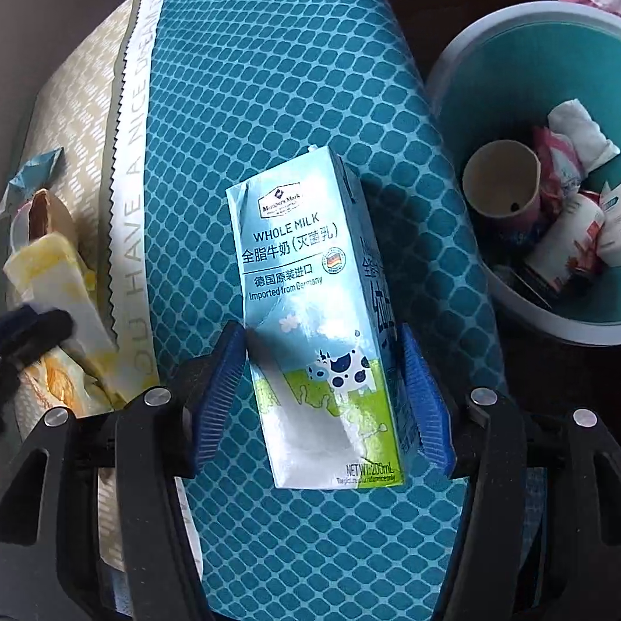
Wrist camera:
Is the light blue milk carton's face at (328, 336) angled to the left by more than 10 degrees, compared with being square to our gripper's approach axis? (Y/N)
Y
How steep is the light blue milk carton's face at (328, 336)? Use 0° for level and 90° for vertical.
1 degree
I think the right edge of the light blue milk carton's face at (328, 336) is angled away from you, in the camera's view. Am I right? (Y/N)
N
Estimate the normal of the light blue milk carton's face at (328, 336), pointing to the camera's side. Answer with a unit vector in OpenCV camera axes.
[-0.42, -0.02, -0.91]
